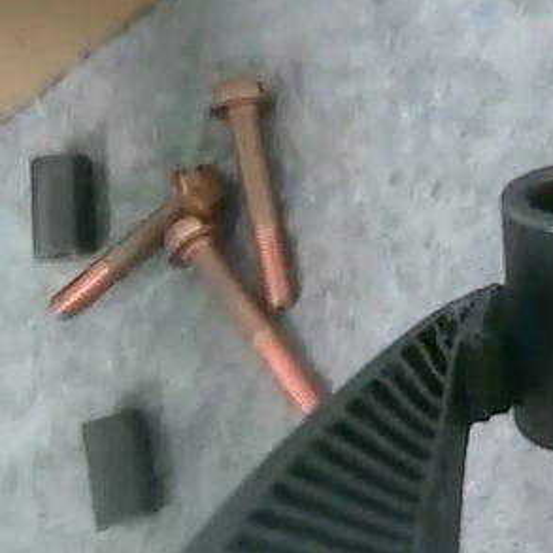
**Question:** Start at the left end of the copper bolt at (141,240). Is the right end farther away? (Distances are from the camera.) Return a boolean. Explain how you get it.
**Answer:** Ends: right (220,172); left (56,314)
Axis, left to right (right, down, forward): (0.64, -0.55, -0.54)
Result: false

